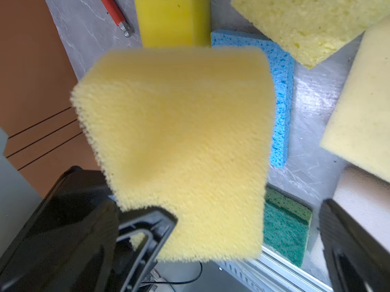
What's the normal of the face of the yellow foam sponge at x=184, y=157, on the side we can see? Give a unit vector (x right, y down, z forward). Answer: x=-0.11, y=0.72, z=-0.69
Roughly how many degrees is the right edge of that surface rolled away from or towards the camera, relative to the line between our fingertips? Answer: Towards the camera by 3°
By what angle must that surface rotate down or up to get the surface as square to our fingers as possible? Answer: Turn it up by 4°
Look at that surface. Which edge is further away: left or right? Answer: The left edge
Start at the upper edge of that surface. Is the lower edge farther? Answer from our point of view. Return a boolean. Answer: True
